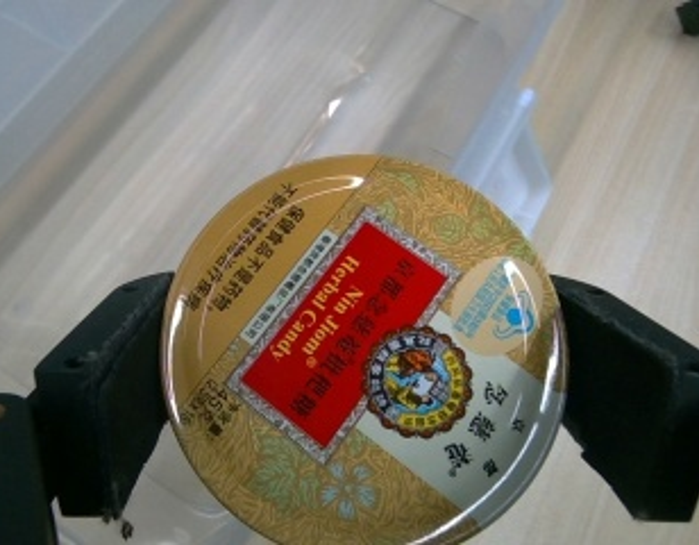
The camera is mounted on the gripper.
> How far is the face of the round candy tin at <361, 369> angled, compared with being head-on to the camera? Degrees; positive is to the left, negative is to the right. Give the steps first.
Normal (right, down, forward): x=0.07, y=-0.20, z=-0.98
Result: -5
